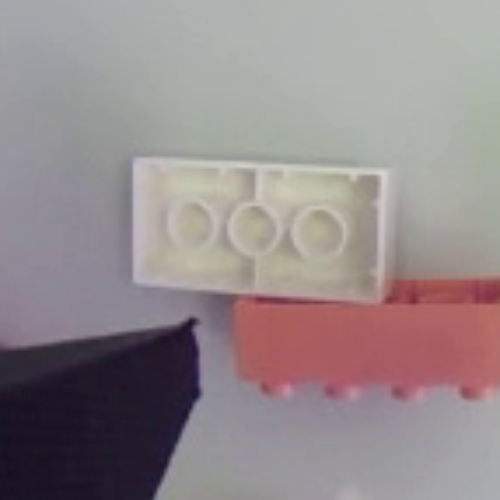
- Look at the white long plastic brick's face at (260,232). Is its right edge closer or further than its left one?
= Closer
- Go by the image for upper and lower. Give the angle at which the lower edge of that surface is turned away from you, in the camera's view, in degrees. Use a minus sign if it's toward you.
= 4
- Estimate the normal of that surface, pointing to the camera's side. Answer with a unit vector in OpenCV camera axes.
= x=-0.32, y=0.08, z=-0.94
